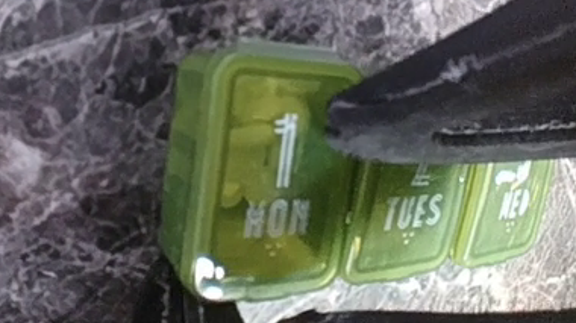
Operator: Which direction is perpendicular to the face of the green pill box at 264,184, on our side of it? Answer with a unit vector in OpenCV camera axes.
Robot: x=0.45, y=0.26, z=-0.86
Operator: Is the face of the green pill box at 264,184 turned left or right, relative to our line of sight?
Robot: Right.
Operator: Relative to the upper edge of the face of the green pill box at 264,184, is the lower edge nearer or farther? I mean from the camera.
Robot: Farther.
